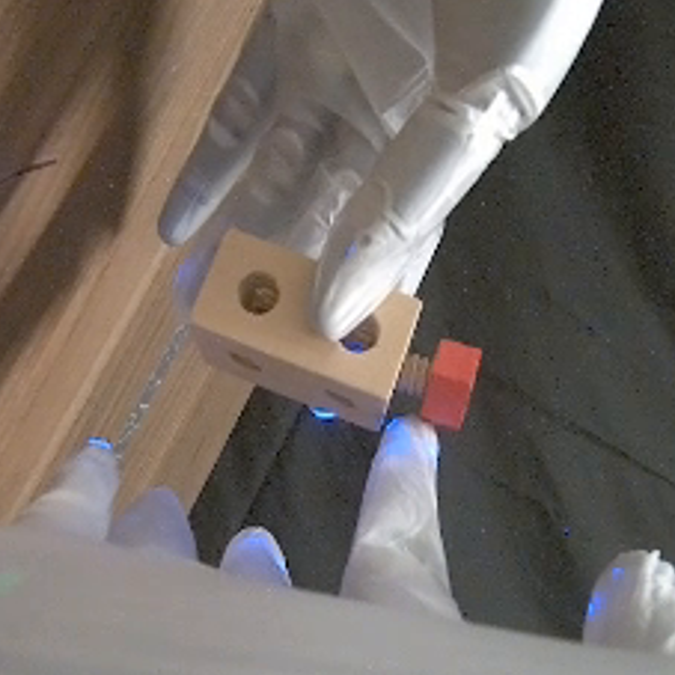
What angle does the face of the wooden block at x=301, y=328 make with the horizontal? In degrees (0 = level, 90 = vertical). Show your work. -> Normal (right, down, forward): (0.02, -0.33, -0.94)
Up: (0.89, 0.43, -0.14)
Result: 90 degrees.
